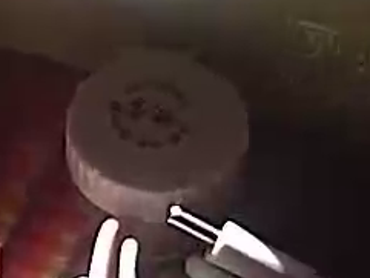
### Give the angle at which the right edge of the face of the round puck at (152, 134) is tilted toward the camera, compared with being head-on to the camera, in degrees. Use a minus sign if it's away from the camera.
0

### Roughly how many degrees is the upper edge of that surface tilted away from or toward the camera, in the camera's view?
Away from the camera by 37 deg.

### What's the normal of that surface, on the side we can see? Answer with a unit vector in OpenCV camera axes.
[0.03, -0.60, -0.80]

